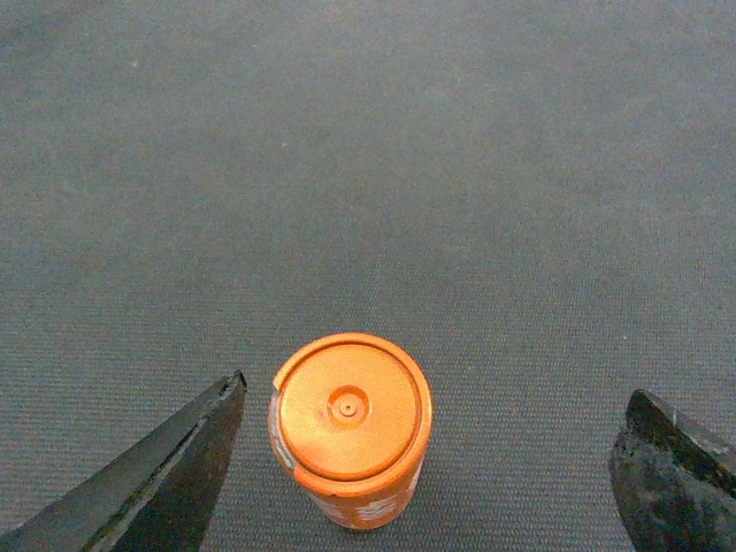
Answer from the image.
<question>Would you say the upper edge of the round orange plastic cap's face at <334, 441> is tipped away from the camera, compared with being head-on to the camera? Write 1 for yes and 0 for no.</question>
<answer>1</answer>
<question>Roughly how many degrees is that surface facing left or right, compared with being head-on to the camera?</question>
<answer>5° left</answer>
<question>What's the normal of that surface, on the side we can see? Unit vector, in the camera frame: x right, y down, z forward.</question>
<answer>(-0.02, -0.59, -0.81)</answer>
